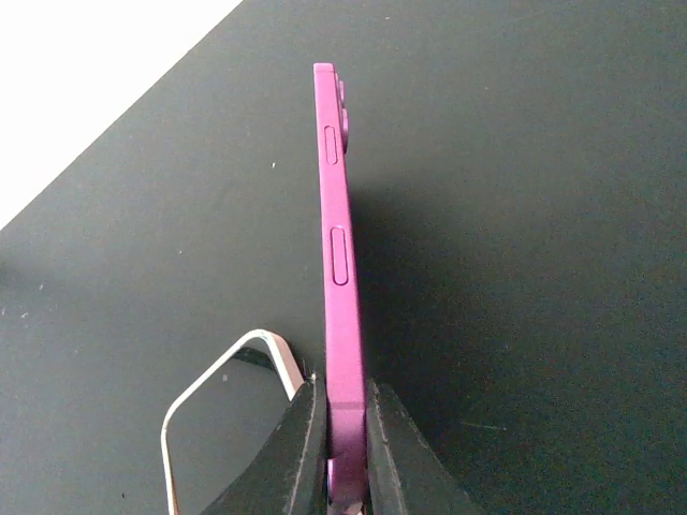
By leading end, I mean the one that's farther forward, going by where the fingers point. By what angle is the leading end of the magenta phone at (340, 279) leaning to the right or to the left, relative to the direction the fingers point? To the left by 4 deg.
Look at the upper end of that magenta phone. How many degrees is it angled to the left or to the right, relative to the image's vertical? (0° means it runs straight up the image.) To the left by 3 deg.
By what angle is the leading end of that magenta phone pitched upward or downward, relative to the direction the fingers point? Upward by 34 deg.
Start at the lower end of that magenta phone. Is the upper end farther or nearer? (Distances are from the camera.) Farther.
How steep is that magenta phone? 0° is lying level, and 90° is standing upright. 2 deg.
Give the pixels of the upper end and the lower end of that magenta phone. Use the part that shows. (328, 63) and (352, 504)
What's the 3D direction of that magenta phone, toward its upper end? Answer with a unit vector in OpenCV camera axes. x=-0.05, y=-0.86, z=0.51
